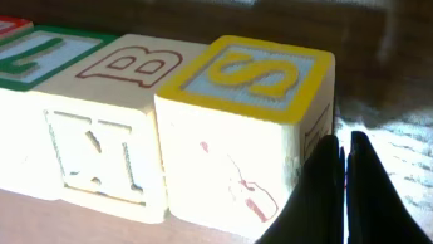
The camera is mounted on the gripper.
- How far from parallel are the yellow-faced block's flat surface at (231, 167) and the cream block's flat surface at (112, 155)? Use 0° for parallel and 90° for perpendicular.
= 3°
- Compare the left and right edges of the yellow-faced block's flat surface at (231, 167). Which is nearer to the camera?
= right
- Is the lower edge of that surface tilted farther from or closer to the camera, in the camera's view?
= farther
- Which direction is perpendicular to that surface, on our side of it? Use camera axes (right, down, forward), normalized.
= (-0.47, 0.54, -0.70)
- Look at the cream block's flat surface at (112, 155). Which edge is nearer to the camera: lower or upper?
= upper
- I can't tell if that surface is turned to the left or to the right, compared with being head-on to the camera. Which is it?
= left
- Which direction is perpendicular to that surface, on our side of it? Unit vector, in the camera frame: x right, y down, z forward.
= (-0.43, 0.54, -0.72)
